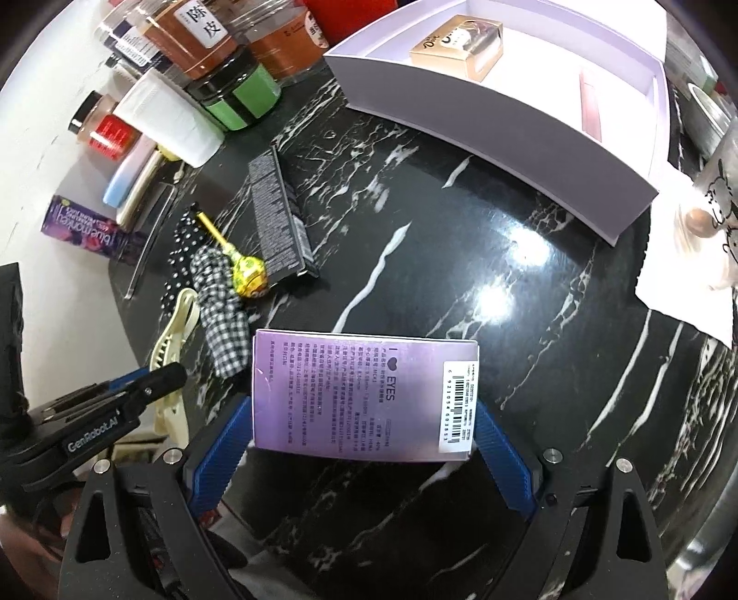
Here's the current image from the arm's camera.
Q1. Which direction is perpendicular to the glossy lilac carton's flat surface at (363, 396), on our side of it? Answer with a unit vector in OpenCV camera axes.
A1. x=-0.02, y=-0.14, z=-0.99

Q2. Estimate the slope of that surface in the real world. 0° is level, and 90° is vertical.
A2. 17°.

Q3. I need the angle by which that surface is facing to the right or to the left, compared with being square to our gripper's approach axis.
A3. Left by 3°.

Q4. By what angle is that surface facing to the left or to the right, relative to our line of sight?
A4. Left by 2°.

